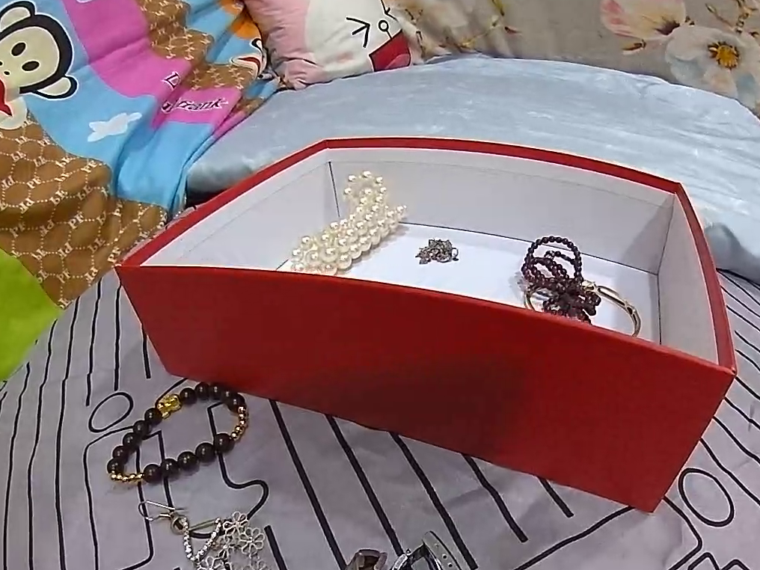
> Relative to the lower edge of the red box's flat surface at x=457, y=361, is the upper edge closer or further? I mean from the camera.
Closer.
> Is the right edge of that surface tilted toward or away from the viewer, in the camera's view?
Toward the viewer.
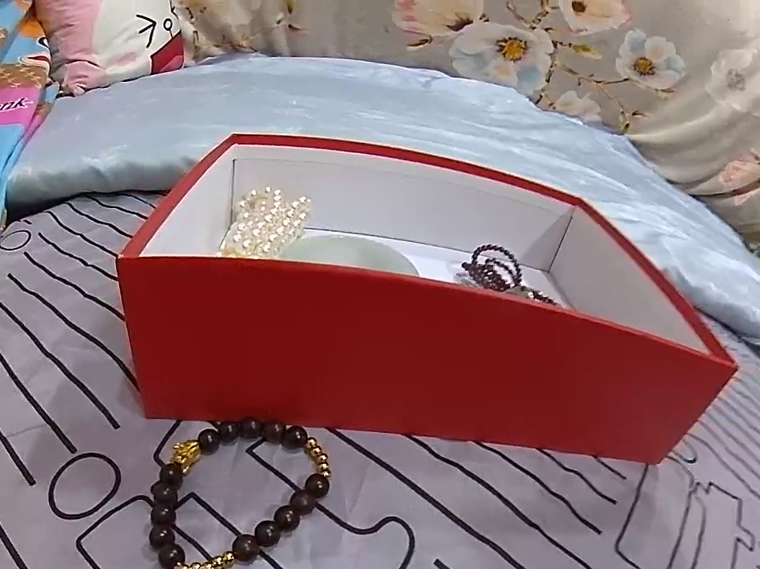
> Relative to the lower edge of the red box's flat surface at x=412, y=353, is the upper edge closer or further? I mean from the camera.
Closer.
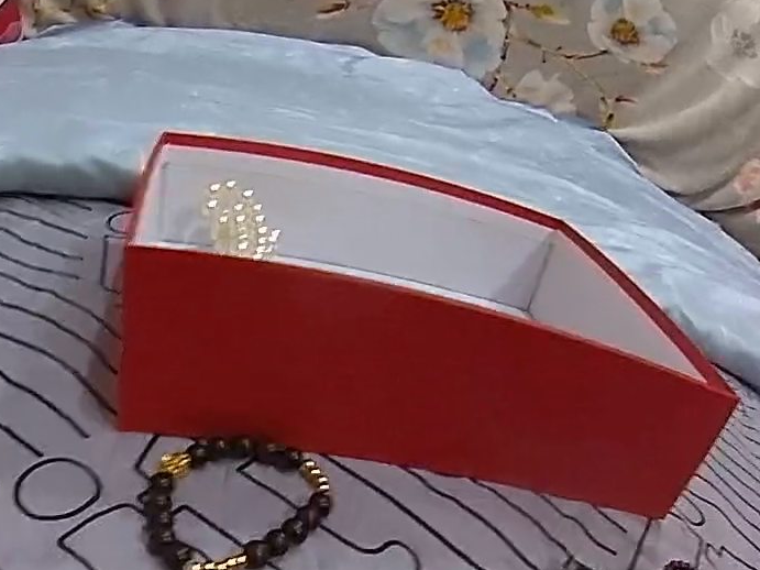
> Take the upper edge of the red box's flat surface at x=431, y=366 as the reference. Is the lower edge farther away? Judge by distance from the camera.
Yes.
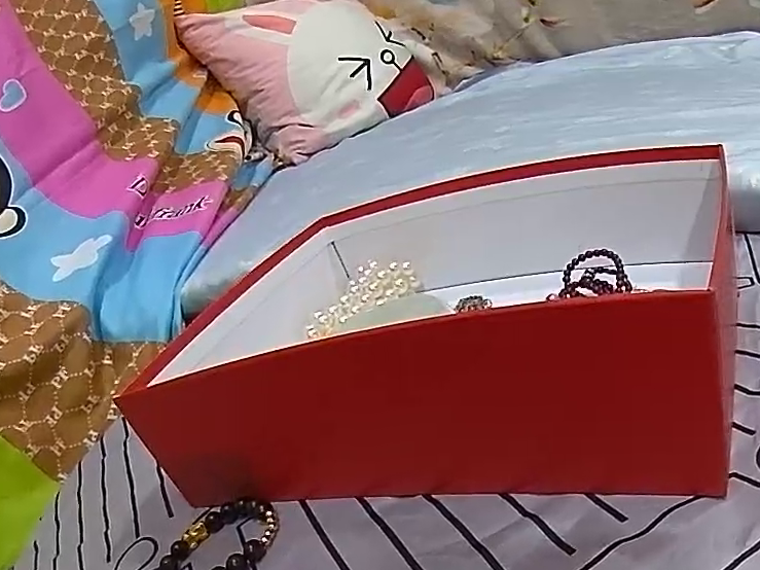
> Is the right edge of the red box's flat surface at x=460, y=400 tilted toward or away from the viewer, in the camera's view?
Toward the viewer.
